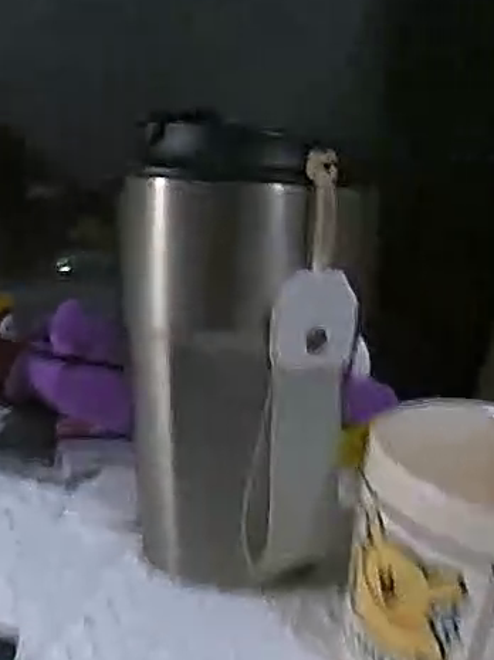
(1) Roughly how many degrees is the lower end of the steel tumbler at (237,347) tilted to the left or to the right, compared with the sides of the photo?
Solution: 1 deg to the right
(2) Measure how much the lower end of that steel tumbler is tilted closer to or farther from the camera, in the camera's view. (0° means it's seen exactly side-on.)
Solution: 16 deg farther from the camera
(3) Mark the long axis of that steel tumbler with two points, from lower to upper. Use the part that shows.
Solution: (239,589) and (229,109)
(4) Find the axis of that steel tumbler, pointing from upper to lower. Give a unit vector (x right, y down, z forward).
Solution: x=0.01, y=0.97, z=0.23
